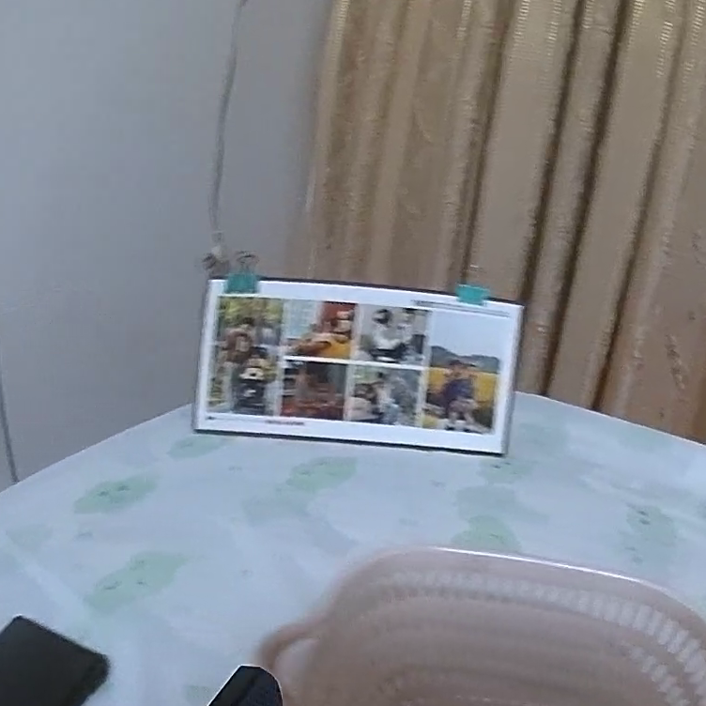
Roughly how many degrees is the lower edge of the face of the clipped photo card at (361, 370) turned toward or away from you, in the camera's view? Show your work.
Normal (right, down, forward): [-0.07, -0.06, -1.00]
Result: toward by 1 degree
